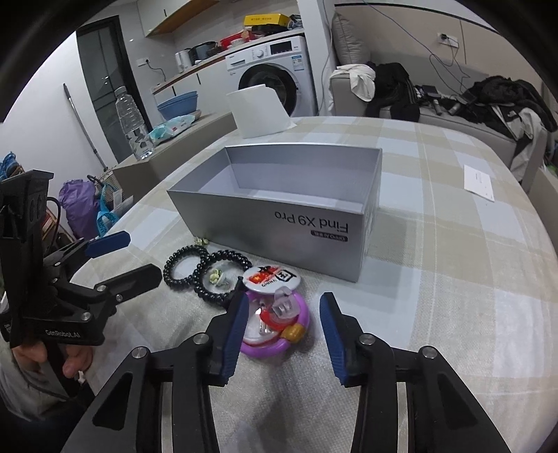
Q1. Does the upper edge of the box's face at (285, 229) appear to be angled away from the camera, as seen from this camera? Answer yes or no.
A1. no

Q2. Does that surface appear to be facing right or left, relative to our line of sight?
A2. left

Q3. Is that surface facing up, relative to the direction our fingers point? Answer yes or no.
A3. no

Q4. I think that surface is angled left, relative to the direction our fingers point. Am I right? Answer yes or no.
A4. yes

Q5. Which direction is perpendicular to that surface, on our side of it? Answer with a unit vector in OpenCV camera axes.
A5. x=-0.46, y=0.65, z=-0.60

